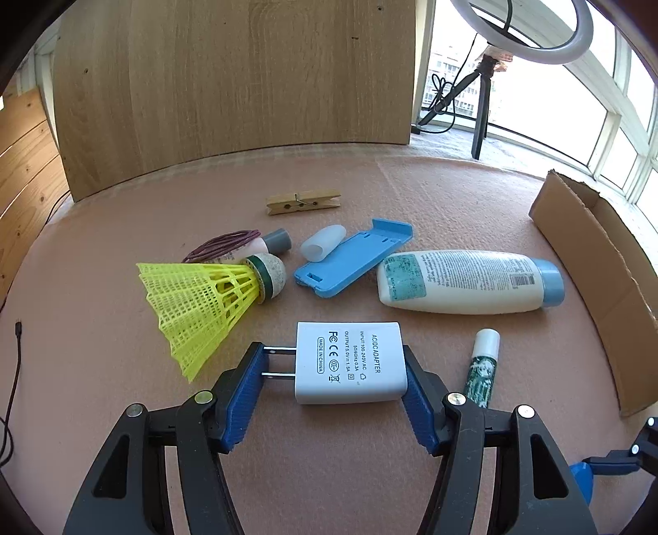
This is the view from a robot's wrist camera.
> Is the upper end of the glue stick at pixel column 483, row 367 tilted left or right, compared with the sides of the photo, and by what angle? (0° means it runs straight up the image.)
10° right
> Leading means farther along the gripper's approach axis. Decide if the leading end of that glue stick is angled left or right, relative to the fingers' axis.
right
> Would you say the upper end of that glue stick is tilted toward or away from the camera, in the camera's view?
away from the camera
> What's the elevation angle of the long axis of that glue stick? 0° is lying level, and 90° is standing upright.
0°
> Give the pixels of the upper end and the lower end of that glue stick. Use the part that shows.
column 489, row 328 and column 474, row 406
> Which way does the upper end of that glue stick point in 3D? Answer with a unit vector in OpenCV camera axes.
x=0.46, y=-0.67, z=0.59
